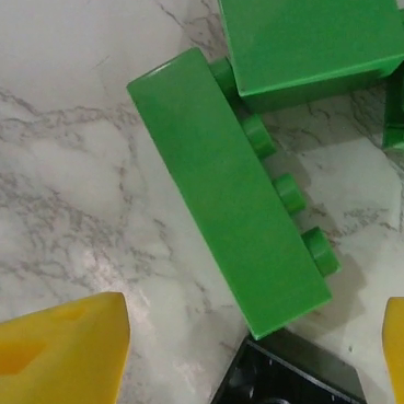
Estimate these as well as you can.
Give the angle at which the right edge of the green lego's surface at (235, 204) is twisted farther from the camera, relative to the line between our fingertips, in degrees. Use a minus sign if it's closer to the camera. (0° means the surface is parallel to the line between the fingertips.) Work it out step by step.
Normal (right, down, forward): (-0.22, 0.06, -0.97)
Line between the fingertips: (0.99, 0.01, -0.13)
Result: -5

